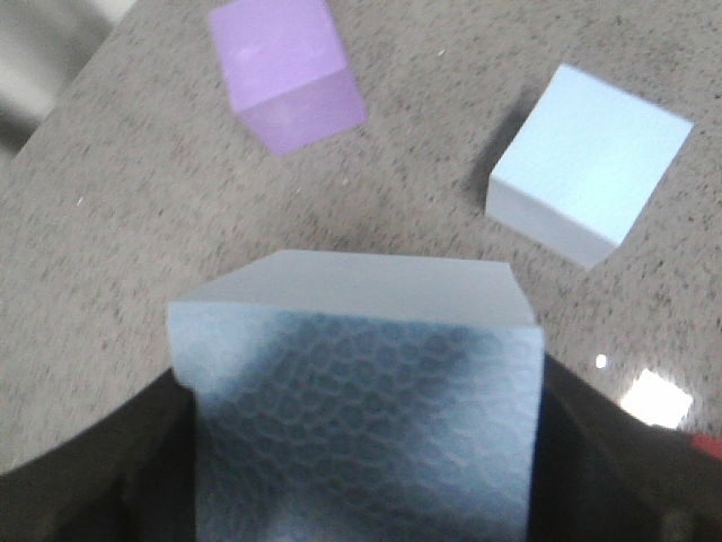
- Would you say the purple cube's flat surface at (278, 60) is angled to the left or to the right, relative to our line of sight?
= to the left
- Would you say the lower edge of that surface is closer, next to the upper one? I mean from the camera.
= yes
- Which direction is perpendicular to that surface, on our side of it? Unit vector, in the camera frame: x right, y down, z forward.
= x=-0.18, y=-0.17, z=-0.97
